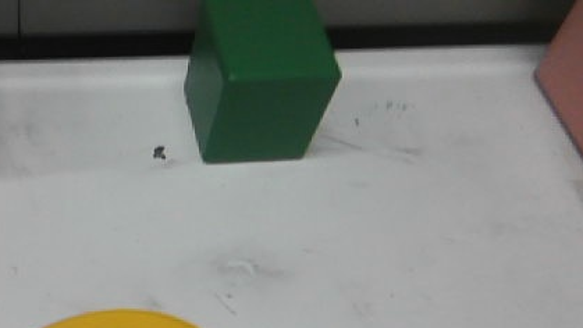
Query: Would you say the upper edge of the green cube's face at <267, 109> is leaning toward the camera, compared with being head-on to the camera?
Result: yes
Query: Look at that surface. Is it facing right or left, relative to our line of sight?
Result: right
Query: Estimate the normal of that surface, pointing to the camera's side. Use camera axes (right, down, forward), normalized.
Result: [0.25, 0.74, -0.63]
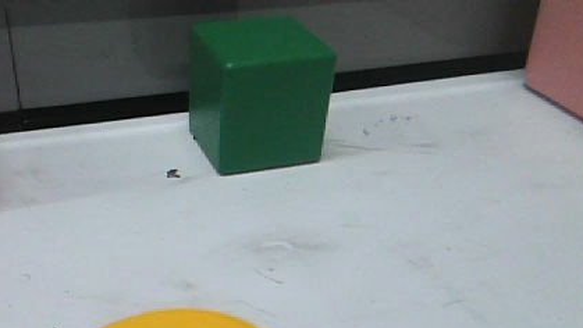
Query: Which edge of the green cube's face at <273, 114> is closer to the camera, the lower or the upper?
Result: upper
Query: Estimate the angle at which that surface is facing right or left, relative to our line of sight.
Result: 22° right
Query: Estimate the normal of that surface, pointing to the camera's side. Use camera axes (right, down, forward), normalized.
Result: [0.36, 0.46, -0.81]
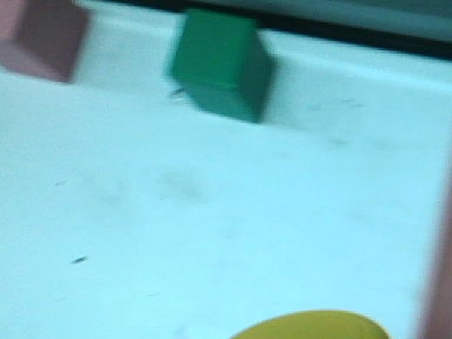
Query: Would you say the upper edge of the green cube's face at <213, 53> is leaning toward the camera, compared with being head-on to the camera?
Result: no
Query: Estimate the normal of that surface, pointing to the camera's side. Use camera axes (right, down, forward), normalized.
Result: [-0.31, -0.32, -0.89]
